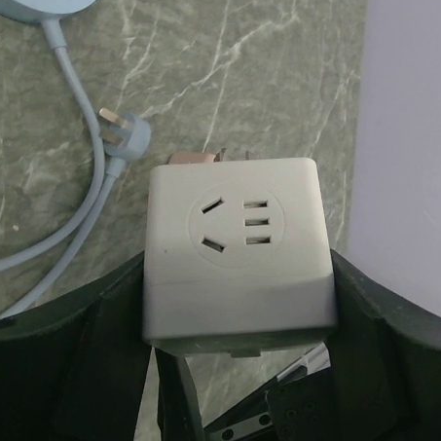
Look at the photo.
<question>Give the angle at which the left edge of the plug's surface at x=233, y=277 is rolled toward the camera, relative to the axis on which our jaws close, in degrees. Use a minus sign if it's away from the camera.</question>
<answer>1</answer>
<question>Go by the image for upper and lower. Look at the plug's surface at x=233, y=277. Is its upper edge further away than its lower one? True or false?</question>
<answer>True.</answer>
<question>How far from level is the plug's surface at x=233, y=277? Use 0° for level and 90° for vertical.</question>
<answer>60°.</answer>
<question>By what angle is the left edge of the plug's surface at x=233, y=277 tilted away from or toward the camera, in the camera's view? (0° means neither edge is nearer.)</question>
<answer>Away by 3°.</answer>
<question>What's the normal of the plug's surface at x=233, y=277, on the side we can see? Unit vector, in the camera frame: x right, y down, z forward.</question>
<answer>x=-0.08, y=-0.35, z=-0.93</answer>
